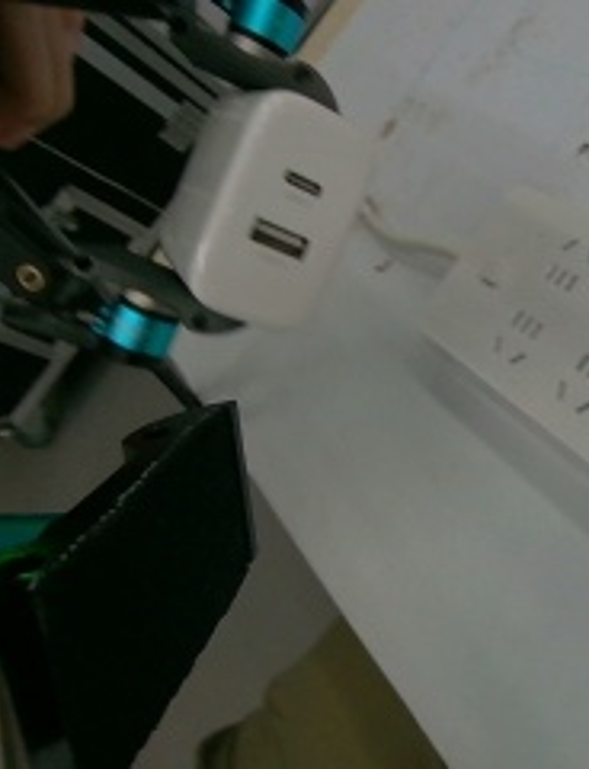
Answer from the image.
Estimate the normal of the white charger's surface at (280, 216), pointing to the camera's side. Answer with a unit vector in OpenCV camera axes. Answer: [0.20, 0.25, -0.95]
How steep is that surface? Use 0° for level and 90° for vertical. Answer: 72 degrees
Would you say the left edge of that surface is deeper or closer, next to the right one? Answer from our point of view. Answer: closer
